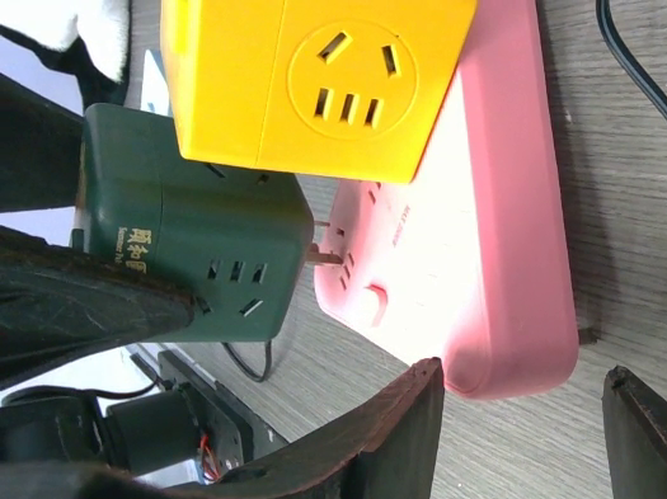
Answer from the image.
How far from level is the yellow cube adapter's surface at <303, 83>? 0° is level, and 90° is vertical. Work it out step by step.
Normal (right, down, forward): x=0.18, y=0.64, z=-0.75
Up: x=-0.88, y=0.12, z=-0.46
Result: 75°

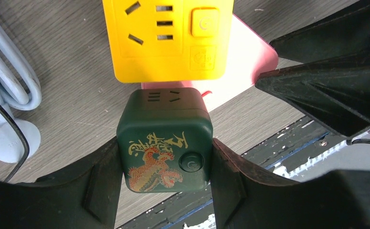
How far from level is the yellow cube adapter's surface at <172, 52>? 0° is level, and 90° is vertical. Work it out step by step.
Normal (right, down, forward): x=0.09, y=0.56, z=-0.82
Up: x=0.31, y=0.51, z=-0.80
Result: 13°

